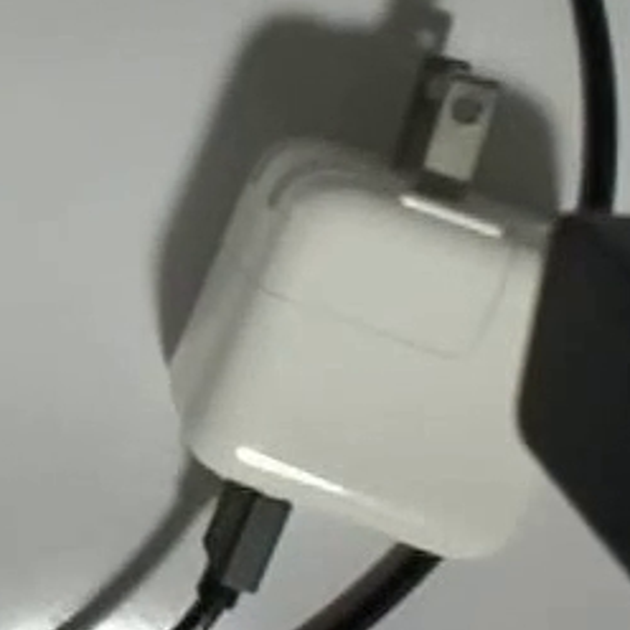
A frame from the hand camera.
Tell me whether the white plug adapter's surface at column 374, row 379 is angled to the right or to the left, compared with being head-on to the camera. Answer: To the right
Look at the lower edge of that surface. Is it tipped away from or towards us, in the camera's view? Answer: Away from us
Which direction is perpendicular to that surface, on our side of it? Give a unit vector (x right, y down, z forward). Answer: x=0.18, y=0.31, z=-0.93
